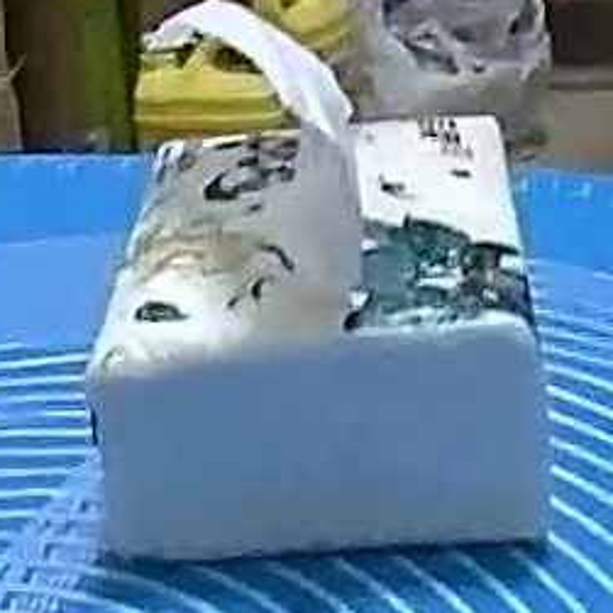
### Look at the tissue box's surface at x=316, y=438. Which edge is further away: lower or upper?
lower

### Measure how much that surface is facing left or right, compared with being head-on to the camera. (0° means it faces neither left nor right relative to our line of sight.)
left by 2 degrees

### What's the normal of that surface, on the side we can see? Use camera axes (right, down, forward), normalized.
x=-0.04, y=0.36, z=-0.93

